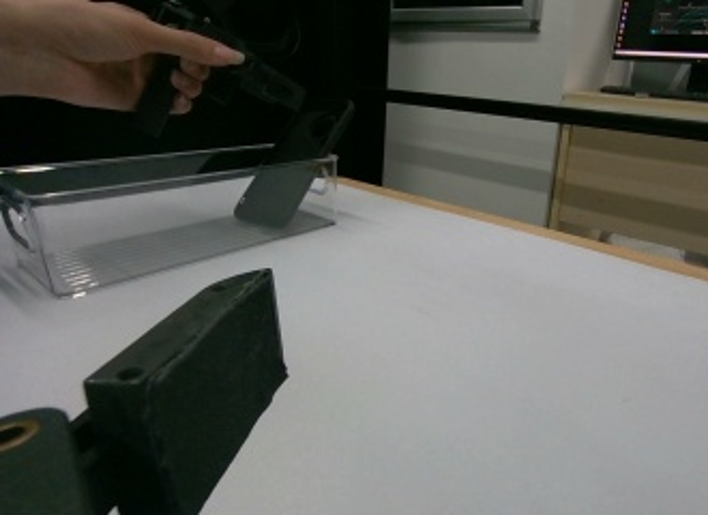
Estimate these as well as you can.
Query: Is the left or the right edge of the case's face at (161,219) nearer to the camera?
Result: the left edge
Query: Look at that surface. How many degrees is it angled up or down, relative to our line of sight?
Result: 17° down
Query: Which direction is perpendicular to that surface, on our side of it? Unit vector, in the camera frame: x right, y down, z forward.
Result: (0.67, 0.33, -0.67)
